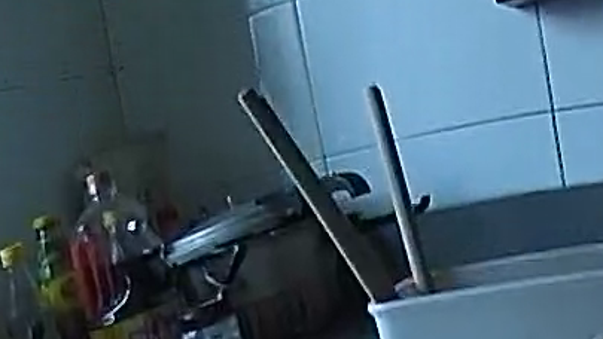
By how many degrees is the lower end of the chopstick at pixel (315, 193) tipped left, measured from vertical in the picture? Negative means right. -35
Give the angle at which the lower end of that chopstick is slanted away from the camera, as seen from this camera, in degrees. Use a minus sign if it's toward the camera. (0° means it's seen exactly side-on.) -3
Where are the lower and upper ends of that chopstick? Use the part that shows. (389, 300) and (242, 88)
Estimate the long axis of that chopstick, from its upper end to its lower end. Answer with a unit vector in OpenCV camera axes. [0.56, 0.82, -0.08]
